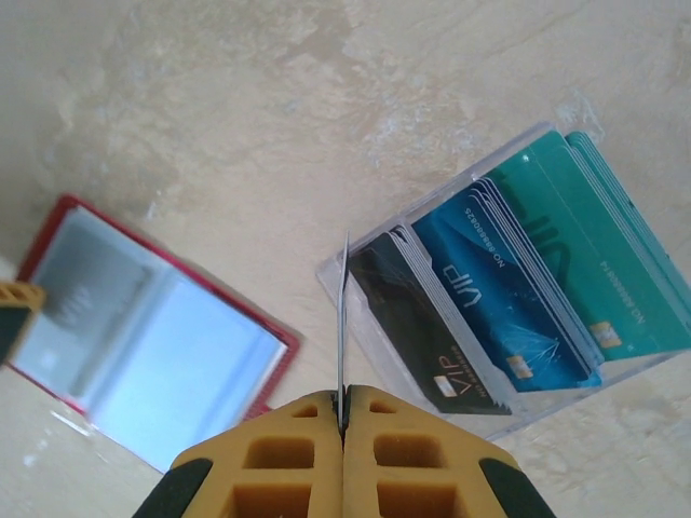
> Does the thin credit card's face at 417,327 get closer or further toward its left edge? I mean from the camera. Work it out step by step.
Normal (right, down, forward): [-0.71, 0.44, -0.55]
Result: Further
